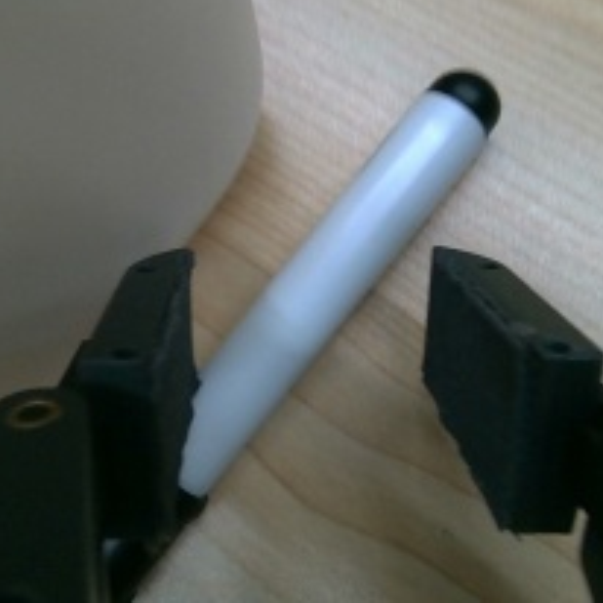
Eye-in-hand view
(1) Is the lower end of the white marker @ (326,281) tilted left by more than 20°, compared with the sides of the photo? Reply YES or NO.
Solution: YES
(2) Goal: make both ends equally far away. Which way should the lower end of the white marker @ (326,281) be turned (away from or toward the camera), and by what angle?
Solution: turn it away from the camera by 8°
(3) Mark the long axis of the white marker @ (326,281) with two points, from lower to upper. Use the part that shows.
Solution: (170,479) and (485,78)
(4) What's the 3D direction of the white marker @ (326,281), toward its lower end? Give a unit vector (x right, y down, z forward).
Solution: (-0.62, 0.78, -0.07)
